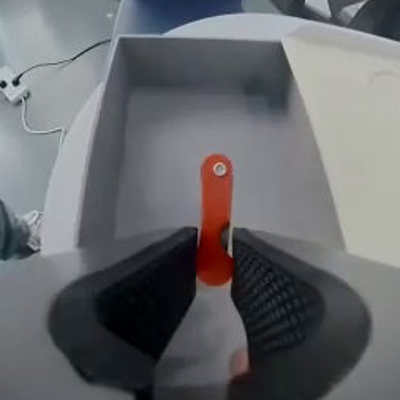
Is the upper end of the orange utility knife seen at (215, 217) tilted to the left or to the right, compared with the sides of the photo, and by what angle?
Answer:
right by 3 degrees
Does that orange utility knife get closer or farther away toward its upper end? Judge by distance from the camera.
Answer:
closer
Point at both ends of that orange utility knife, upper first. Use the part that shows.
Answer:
(218, 154) and (212, 285)
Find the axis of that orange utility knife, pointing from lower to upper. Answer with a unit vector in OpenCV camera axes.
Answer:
x=0.04, y=-0.97, z=-0.24
